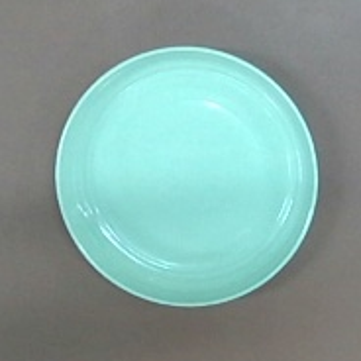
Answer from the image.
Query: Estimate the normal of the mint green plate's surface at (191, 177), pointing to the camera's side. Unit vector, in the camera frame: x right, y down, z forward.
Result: x=-0.13, y=0.14, z=-0.98
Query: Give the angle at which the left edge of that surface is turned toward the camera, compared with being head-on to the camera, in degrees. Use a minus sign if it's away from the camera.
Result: -7
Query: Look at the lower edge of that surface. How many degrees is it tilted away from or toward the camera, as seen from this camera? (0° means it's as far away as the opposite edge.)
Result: away from the camera by 8°
